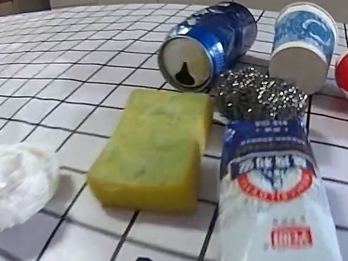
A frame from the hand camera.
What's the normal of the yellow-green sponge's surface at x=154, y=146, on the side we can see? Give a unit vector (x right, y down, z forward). [-0.09, -0.79, -0.61]
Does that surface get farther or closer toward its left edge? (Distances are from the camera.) Farther
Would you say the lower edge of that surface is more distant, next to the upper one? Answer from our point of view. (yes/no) No
